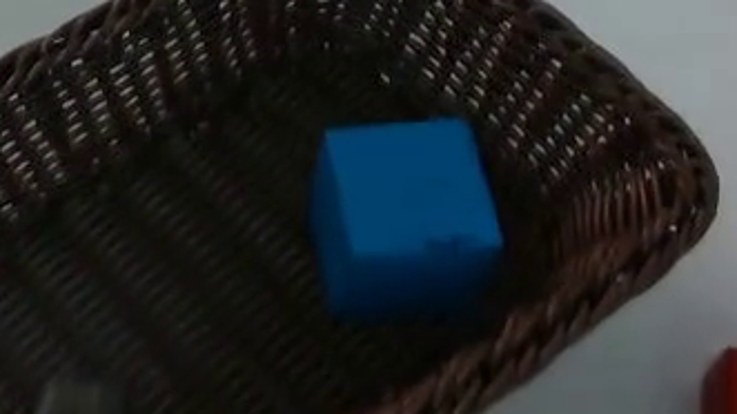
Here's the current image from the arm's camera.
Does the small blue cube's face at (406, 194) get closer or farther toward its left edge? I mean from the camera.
Closer
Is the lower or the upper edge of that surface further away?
Upper
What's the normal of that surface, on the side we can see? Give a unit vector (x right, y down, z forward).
[0.19, -0.48, -0.86]
